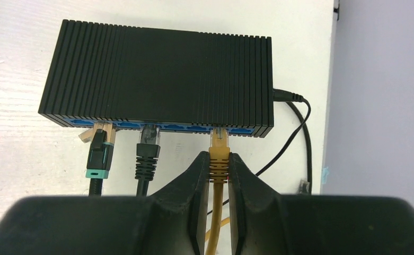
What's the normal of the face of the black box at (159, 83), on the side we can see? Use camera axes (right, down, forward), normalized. (0.05, -0.19, -0.98)
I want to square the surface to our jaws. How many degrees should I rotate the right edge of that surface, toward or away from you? Turn it 6° toward me.
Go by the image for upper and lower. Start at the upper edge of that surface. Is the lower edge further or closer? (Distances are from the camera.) Closer.
